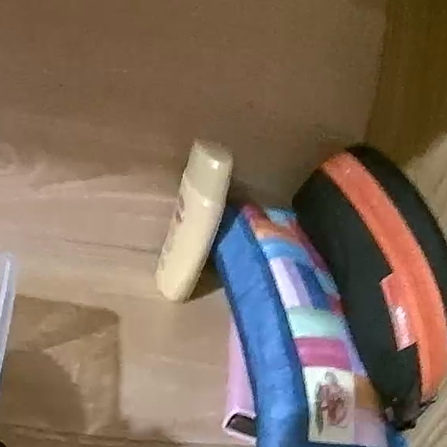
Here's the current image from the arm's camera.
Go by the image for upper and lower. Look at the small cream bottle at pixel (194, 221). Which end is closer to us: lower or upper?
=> Upper.
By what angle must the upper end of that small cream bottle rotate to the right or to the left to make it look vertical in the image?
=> Turn it 17° left.
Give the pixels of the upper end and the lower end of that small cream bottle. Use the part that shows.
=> (215, 142) and (167, 298)
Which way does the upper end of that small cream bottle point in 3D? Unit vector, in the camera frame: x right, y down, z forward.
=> x=0.33, y=-0.82, z=-0.47
